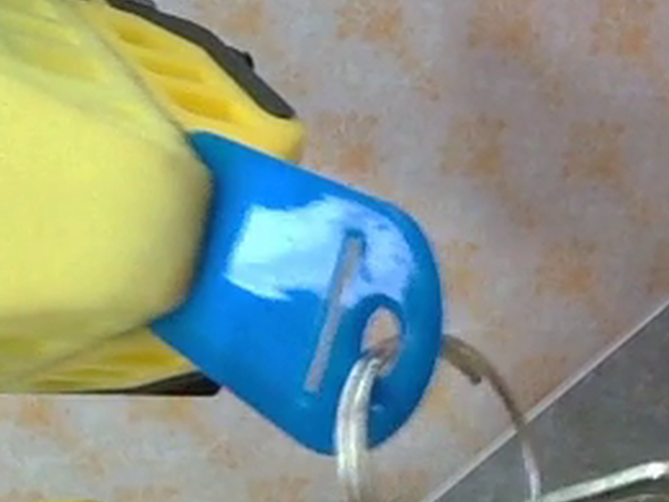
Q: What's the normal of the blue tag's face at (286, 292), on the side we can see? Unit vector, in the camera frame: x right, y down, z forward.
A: [-0.75, -0.12, -0.65]
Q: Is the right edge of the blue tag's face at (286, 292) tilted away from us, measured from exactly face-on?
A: No.
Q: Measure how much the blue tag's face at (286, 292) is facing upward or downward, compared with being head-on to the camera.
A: 9 degrees upward.
